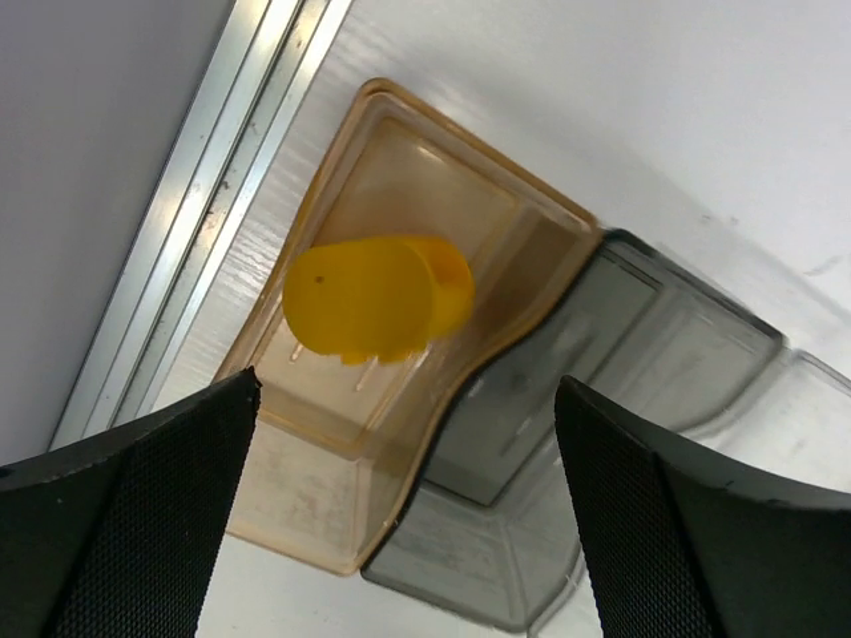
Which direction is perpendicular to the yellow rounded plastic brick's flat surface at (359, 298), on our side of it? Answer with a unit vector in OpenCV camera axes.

[-0.03, 0.16, -0.99]

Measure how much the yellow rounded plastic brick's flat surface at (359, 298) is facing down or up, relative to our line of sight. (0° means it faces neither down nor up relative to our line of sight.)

Down by 7°.

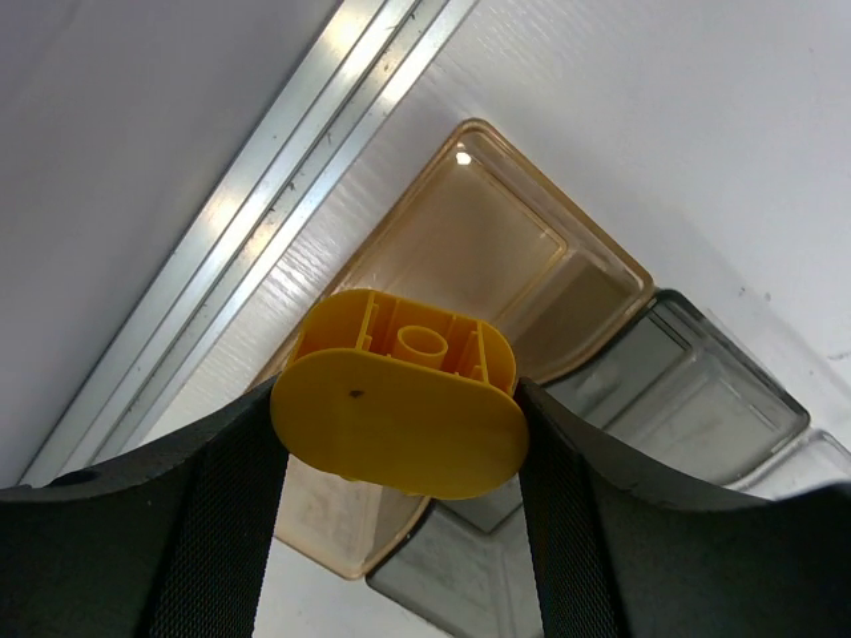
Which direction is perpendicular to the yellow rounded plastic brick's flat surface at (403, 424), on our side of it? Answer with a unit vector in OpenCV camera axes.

[-0.06, 0.37, -0.93]

